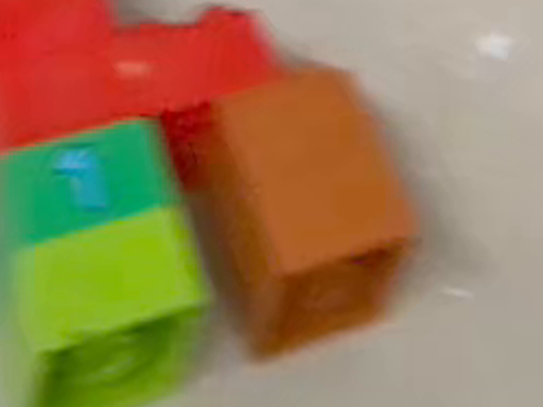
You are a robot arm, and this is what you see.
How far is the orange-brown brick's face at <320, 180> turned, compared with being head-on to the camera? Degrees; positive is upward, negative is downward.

34

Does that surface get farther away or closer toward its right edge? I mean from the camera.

farther away

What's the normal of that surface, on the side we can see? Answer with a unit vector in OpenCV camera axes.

x=0.22, y=-0.53, z=-0.82

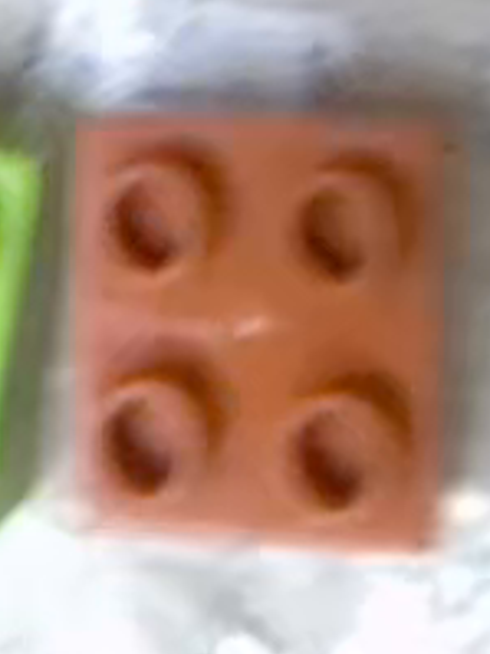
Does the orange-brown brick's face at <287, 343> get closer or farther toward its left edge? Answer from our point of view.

farther

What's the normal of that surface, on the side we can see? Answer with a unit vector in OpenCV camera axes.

x=-0.16, y=0.15, z=-0.98

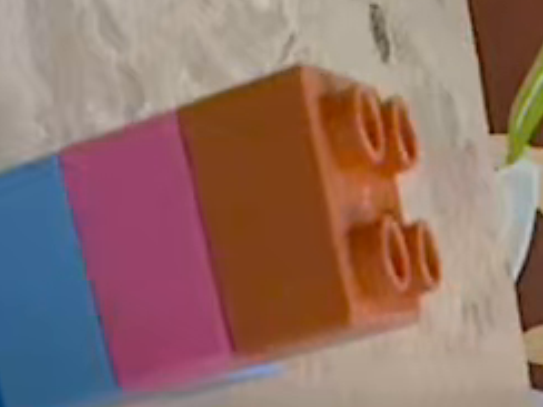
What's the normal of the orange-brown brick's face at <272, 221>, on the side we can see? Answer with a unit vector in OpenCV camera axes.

x=-0.38, y=-0.03, z=-0.92

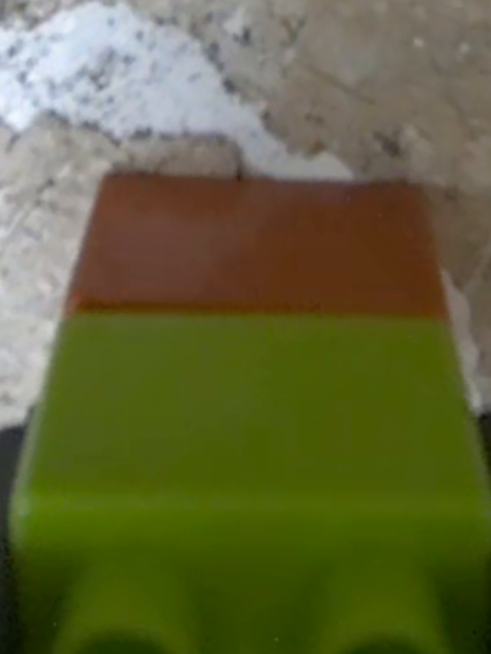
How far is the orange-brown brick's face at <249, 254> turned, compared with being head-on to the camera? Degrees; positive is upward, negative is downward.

53

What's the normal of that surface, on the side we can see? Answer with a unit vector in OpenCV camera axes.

x=0.01, y=-0.76, z=-0.65

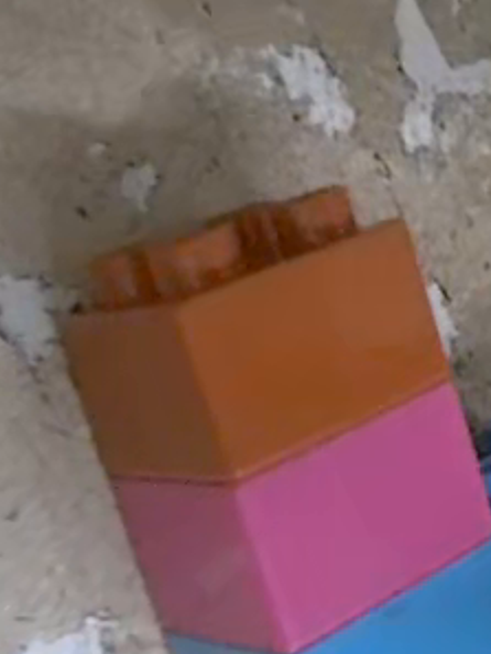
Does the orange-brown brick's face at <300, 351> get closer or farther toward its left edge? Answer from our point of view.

closer

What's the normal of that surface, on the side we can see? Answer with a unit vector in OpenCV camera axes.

x=0.46, y=-0.03, z=-0.89

